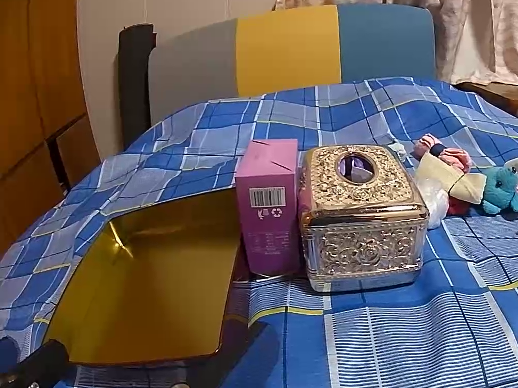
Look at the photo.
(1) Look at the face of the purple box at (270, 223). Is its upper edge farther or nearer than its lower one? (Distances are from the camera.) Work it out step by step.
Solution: Normal (right, down, forward): [-0.10, 0.46, -0.88]
Result: Nearer
